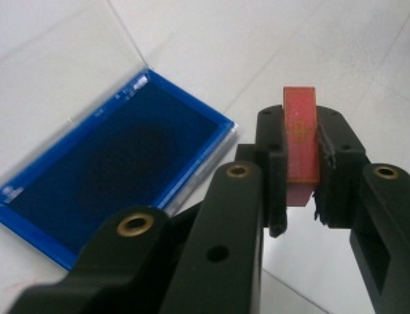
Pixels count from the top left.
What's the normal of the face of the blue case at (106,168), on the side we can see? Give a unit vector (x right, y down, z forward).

(-0.05, -0.43, -0.90)

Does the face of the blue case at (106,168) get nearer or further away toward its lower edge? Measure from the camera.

nearer

